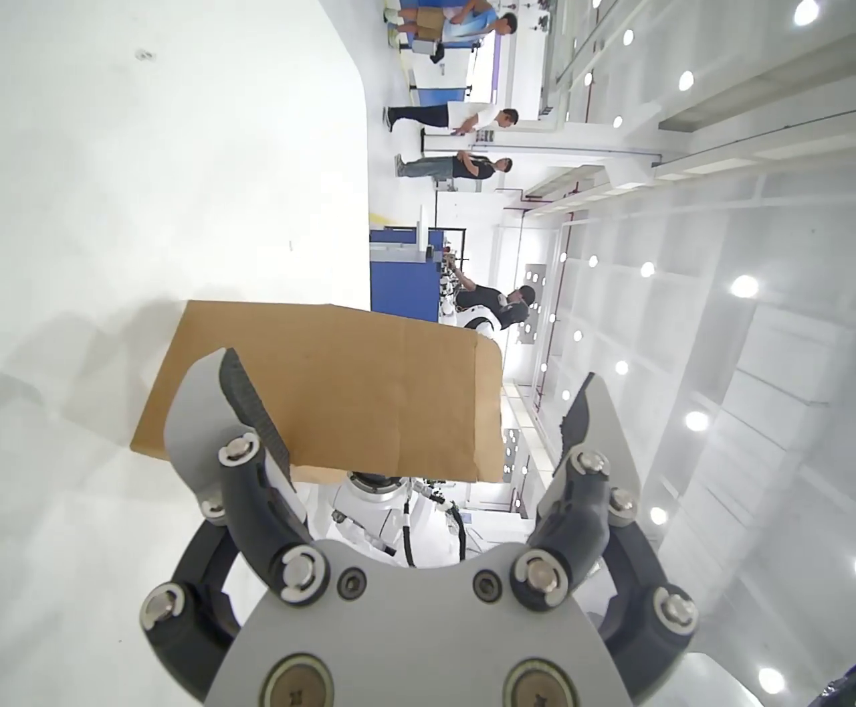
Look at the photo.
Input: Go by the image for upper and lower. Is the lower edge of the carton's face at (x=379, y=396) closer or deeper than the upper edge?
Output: Closer.
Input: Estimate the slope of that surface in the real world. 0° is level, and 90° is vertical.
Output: 84°.
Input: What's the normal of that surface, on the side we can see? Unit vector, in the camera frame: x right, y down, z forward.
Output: x=0.06, y=-0.38, z=-0.92
